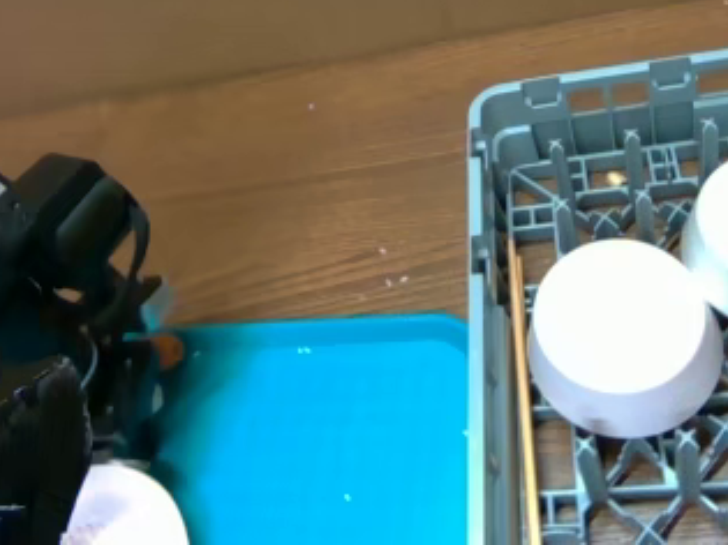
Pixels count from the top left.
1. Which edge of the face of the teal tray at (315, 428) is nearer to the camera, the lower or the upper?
the lower edge
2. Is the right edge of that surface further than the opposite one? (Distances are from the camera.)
no
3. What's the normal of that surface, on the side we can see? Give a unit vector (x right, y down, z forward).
(-0.33, -0.52, -0.79)
